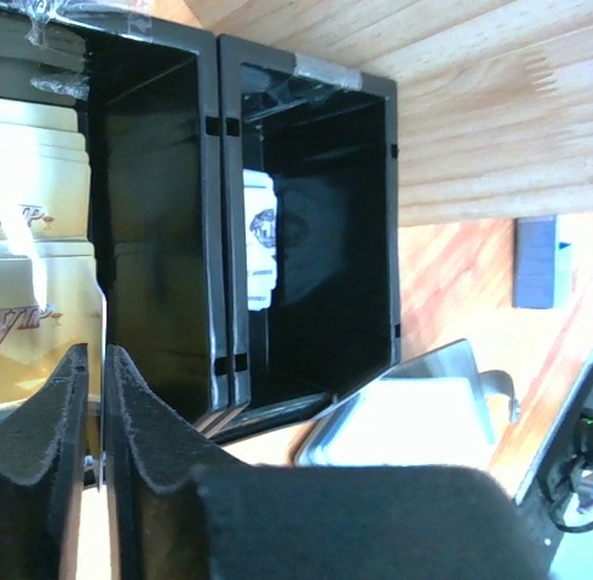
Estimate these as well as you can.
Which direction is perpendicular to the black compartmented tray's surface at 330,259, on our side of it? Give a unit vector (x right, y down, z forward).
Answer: x=-0.59, y=0.08, z=-0.81
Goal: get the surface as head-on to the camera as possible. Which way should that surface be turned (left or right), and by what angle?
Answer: Turn it 33 degrees right
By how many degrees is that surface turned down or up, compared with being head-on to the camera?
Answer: 3 degrees down
